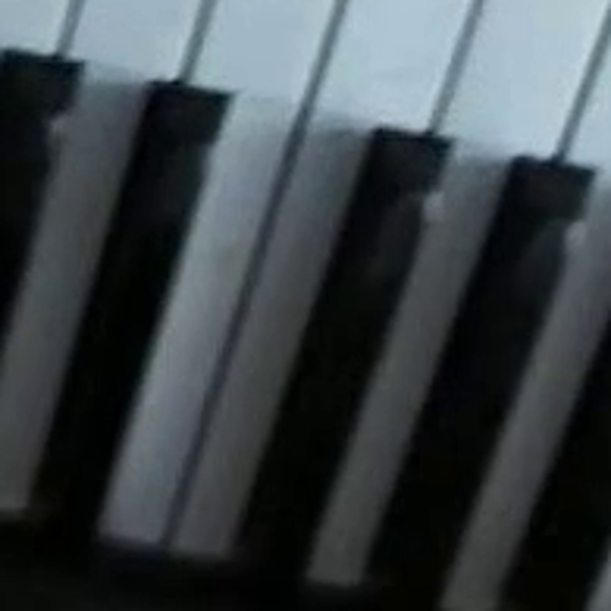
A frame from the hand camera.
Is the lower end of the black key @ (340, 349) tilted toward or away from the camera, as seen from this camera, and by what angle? away by 28 degrees
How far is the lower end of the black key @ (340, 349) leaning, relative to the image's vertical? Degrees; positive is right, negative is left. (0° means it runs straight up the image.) -19
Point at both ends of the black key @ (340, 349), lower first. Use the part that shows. (265, 571) and (414, 128)
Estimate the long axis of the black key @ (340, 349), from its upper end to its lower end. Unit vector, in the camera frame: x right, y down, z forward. x=-0.28, y=0.85, z=0.45
